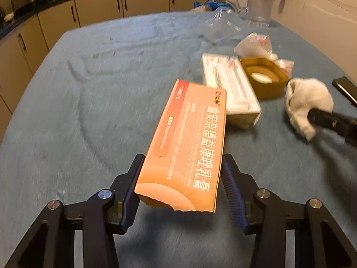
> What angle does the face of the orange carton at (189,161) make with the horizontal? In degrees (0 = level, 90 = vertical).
4°
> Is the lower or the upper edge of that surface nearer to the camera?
lower
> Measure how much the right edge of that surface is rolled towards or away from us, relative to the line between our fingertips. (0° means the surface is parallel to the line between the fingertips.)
3° away
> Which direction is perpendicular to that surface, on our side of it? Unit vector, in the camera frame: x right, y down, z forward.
[0.04, -0.64, -0.76]
